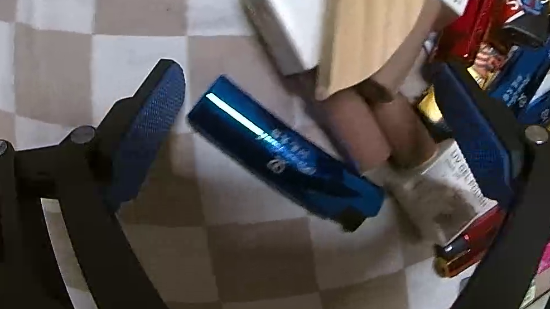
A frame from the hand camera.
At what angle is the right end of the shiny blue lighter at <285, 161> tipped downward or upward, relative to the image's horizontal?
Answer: downward by 35°
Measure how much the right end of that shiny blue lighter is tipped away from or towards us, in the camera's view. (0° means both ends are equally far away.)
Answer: away from us by 15°
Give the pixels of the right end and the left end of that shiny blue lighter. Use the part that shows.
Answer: <374, 216> and <202, 96>
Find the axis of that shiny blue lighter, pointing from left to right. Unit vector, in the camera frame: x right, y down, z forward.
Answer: (0.78, 0.59, 0.21)
